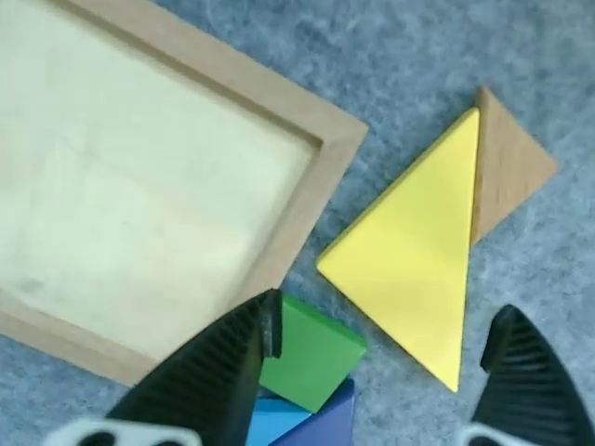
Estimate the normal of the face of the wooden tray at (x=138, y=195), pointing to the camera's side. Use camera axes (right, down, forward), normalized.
[-0.03, 0.33, -0.95]
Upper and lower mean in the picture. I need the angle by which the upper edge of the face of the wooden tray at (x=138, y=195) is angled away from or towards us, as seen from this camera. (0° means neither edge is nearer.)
17° towards us
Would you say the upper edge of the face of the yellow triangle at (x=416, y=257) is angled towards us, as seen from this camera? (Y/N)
Y
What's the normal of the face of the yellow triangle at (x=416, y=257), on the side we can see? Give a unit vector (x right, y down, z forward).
[-0.04, 0.32, -0.95]
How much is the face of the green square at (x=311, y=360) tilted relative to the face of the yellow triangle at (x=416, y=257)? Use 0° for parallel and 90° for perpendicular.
1°
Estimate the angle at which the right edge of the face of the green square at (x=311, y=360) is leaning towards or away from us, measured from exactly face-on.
2° towards us
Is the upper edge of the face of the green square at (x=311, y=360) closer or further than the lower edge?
closer
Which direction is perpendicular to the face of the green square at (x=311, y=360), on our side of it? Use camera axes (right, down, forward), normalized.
[-0.05, 0.32, -0.95]
